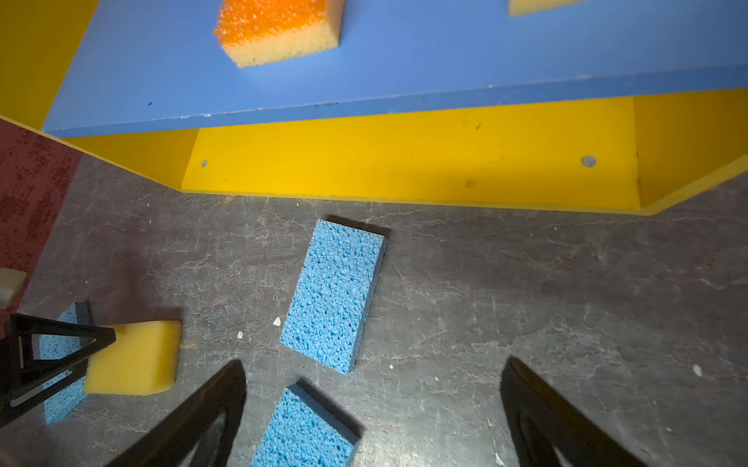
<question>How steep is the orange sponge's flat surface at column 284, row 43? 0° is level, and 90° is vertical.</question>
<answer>89 degrees</answer>
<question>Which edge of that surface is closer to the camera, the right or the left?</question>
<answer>Right</answer>
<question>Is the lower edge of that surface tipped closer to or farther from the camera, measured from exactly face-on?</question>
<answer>Farther</answer>
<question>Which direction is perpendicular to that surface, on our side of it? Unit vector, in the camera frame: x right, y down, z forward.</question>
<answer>[-0.12, 0.96, -0.24]</answer>
